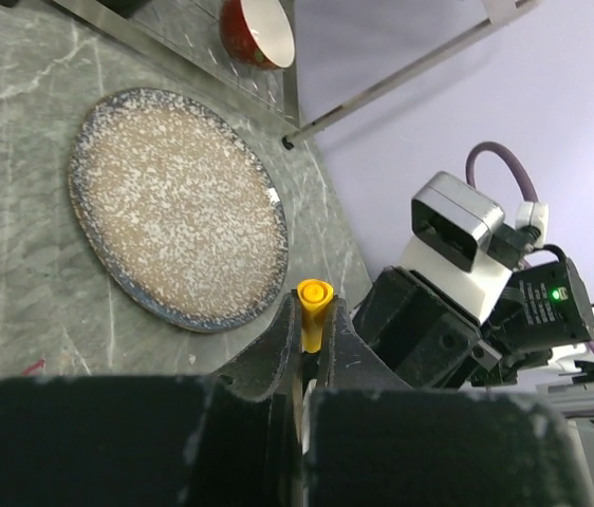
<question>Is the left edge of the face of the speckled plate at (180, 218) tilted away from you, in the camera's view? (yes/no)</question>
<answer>no</answer>
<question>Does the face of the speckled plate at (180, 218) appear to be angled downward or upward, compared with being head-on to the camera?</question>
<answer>upward</answer>
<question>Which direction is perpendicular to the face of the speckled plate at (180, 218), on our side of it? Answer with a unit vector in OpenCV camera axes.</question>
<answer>x=0.76, y=-0.29, z=-0.58</answer>
